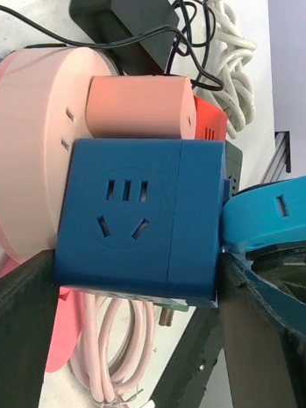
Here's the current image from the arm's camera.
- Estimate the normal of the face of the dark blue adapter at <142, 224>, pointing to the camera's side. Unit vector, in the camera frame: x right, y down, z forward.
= [-0.13, -0.22, -0.97]
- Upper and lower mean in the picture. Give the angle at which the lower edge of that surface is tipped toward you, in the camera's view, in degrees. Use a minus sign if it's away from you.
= 10
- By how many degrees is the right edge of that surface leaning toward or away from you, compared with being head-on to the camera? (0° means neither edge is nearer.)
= 9° toward
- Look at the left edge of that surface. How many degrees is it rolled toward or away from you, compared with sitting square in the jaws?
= 8° away
